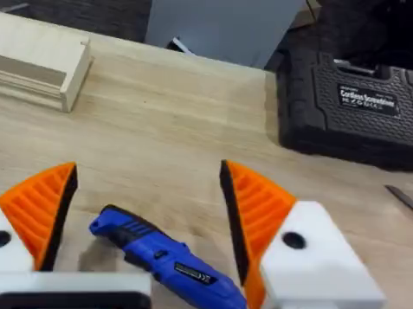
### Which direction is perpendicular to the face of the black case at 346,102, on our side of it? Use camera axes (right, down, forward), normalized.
x=0.27, y=-0.42, z=-0.87

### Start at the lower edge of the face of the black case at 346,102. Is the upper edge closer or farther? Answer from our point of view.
farther

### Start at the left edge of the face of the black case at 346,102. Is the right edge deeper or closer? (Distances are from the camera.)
deeper

